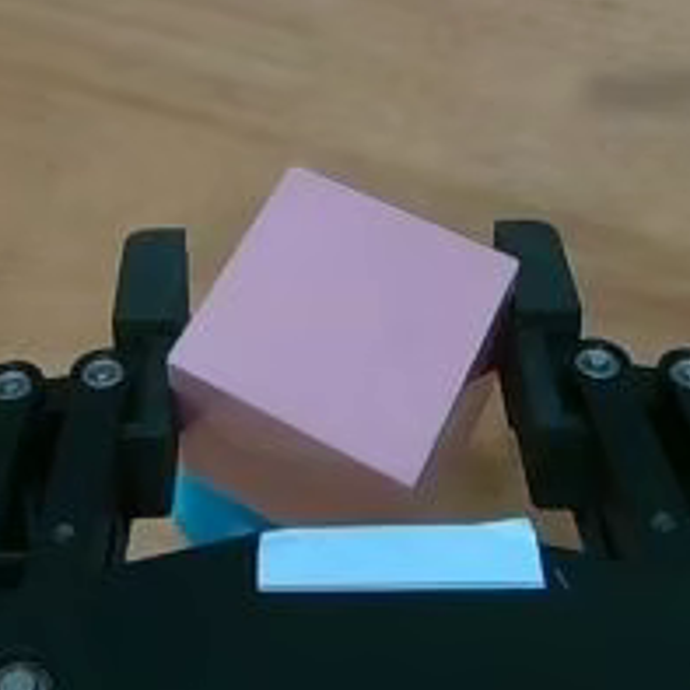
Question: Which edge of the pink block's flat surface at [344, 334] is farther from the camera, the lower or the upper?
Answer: the upper edge

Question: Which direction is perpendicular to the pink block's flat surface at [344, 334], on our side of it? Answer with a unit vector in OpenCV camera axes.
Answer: [0.05, -0.43, -0.90]

